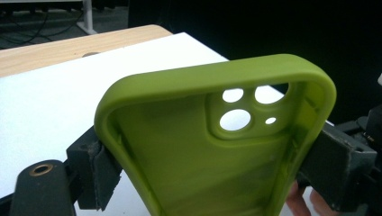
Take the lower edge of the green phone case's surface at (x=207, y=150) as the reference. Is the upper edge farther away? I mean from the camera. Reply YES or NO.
NO

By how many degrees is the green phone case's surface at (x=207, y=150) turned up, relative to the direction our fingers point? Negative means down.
-16

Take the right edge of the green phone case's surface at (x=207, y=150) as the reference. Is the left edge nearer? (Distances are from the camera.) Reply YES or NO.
YES

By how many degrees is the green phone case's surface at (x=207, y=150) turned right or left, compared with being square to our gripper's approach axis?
7° right

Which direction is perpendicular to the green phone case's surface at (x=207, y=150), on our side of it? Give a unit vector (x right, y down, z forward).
x=0.11, y=0.55, z=-0.83

